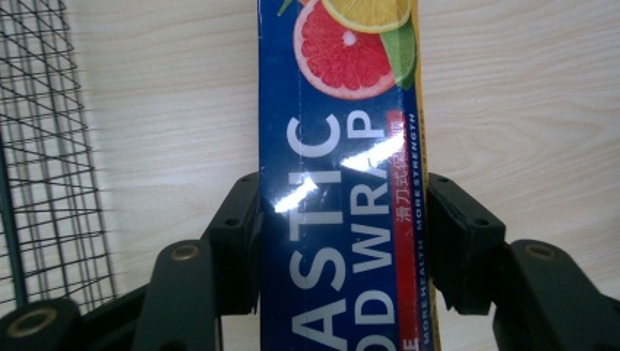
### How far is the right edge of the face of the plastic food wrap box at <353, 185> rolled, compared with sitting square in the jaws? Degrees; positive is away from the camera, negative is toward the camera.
-1

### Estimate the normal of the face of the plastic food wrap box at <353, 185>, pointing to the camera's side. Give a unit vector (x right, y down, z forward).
x=-0.01, y=-0.14, z=-0.99

